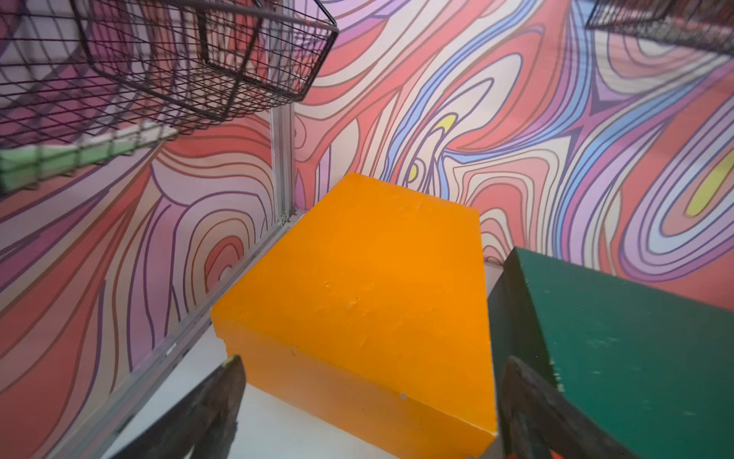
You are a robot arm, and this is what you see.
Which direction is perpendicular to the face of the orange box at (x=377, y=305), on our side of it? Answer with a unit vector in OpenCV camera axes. x=0.14, y=-0.81, z=-0.58
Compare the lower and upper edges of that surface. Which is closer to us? Lower
